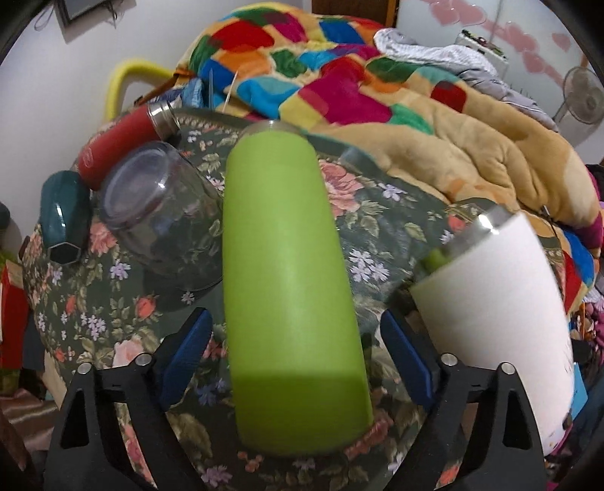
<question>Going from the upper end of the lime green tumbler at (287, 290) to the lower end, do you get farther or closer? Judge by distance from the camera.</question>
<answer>closer</answer>
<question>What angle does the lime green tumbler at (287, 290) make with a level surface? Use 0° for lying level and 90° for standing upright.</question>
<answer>1 deg</answer>
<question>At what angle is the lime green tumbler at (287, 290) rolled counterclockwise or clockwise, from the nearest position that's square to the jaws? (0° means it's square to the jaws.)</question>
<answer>10 deg counterclockwise</answer>
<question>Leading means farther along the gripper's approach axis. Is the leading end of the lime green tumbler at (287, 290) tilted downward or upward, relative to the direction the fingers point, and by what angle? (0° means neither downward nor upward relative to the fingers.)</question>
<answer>52 deg upward</answer>
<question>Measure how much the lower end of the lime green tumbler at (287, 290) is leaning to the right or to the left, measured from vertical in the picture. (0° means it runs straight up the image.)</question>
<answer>8 deg to the right</answer>
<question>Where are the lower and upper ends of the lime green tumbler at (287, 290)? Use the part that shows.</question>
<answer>(312, 454) and (267, 122)</answer>
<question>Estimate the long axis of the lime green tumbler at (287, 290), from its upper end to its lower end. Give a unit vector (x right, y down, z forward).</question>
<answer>x=0.15, y=0.90, z=-0.41</answer>
